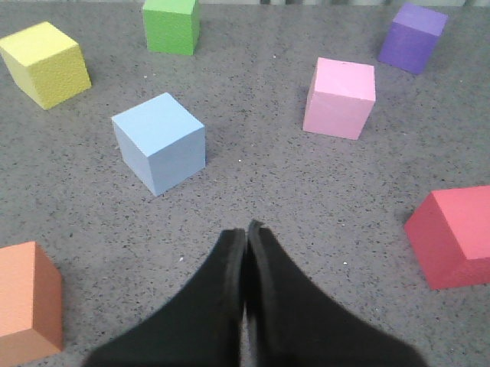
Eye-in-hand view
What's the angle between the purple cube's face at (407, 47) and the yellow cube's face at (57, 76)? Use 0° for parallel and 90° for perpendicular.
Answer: 78°
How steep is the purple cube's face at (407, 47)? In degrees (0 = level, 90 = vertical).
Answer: 90°
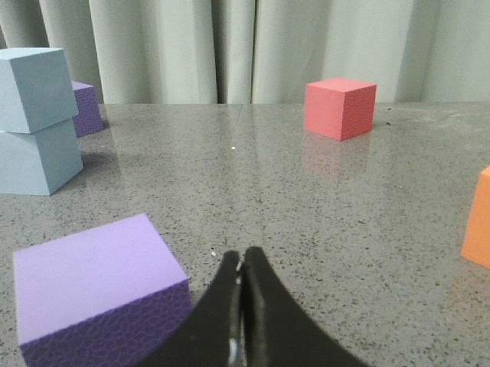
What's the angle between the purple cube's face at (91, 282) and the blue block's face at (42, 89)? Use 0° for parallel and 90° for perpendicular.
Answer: 89°
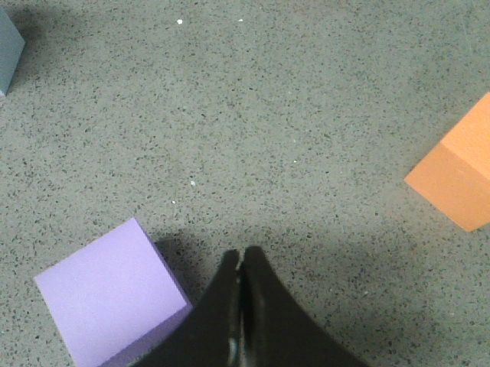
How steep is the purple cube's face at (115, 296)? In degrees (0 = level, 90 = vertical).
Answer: 1°
